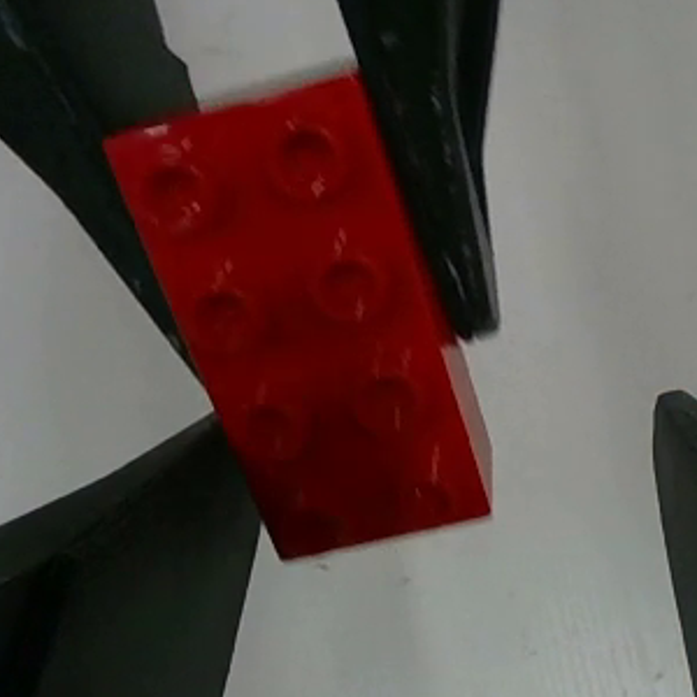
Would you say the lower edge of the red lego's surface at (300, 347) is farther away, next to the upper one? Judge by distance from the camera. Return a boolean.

true

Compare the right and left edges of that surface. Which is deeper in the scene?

left

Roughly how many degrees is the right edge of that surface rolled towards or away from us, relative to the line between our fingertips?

away by 1 deg

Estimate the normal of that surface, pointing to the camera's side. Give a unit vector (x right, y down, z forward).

(-0.12, 0.36, -0.92)

